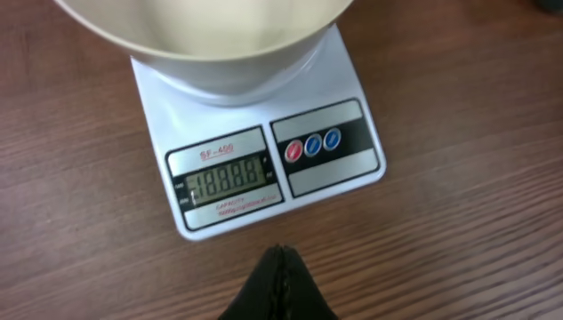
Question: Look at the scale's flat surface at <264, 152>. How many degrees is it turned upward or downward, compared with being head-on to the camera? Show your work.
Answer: Normal (right, down, forward): (0.10, -0.10, -0.99)
Result: 7° up.

